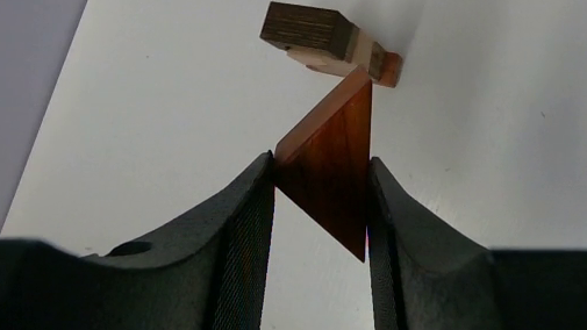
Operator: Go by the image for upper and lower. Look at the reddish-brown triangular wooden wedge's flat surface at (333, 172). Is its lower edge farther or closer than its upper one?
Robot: farther
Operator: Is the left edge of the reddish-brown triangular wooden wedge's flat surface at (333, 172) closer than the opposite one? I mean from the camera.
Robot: yes
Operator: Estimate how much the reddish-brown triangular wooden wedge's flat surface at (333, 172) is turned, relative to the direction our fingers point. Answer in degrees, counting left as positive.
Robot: -14
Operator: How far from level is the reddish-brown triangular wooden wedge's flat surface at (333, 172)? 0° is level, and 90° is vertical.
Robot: 44°
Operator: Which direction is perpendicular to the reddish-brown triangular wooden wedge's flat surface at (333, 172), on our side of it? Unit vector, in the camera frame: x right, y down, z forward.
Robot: x=0.10, y=0.42, z=-0.90
